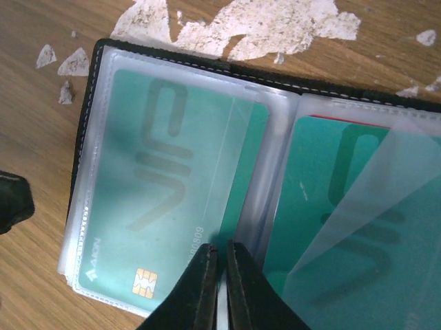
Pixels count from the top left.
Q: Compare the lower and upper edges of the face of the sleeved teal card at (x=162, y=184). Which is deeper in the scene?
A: Lower.
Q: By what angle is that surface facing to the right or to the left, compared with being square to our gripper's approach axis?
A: Left by 11°.
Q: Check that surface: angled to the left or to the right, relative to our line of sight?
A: Left.
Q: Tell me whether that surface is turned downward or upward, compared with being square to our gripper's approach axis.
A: Up.
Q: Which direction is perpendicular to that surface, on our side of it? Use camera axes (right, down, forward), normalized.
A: x=-0.20, y=0.14, z=-0.97
